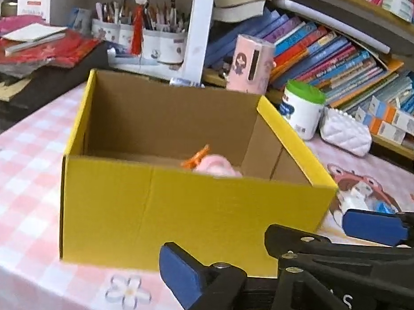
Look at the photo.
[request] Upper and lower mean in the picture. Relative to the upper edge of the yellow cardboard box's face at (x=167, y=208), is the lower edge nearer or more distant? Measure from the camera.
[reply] more distant
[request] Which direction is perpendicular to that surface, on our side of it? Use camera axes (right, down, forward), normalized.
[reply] [0.19, 0.53, -0.83]
